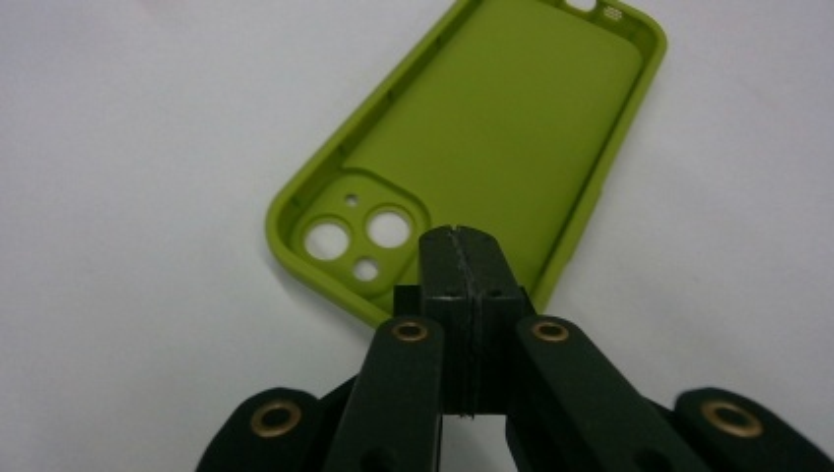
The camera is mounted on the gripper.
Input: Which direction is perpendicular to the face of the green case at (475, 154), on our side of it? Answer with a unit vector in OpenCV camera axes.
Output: x=0.08, y=-0.42, z=-0.91
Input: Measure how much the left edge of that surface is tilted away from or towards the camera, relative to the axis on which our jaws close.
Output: 4° towards
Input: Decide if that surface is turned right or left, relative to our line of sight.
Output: Right
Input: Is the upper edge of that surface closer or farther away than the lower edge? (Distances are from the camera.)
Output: Farther away
